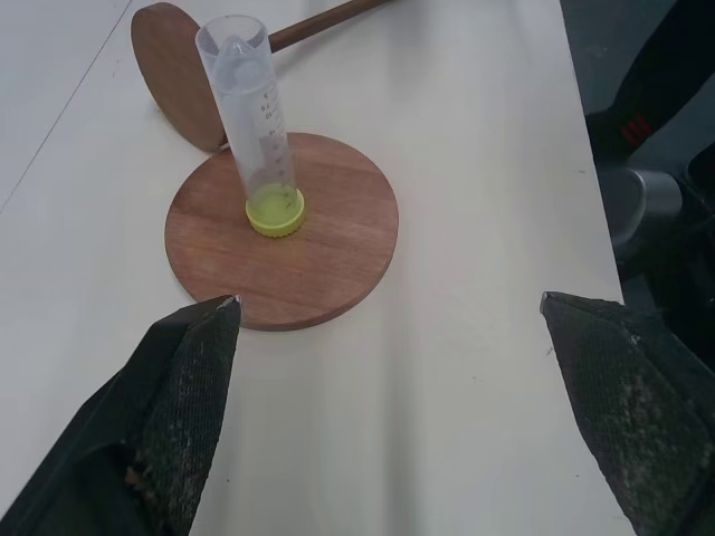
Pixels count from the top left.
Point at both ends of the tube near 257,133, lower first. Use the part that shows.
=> 281,235 and 228,16
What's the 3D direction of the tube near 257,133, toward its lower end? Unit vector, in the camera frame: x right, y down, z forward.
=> x=0.01, y=0.56, z=0.83
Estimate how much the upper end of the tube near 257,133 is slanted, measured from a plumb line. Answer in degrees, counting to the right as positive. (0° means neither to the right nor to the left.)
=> 2
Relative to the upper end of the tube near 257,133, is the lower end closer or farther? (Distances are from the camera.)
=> farther
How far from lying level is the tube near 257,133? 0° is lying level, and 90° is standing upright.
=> 85°
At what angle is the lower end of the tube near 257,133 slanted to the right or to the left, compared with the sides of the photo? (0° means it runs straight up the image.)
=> to the right by 14°
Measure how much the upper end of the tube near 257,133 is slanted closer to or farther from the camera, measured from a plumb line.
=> farther from the camera by 5°
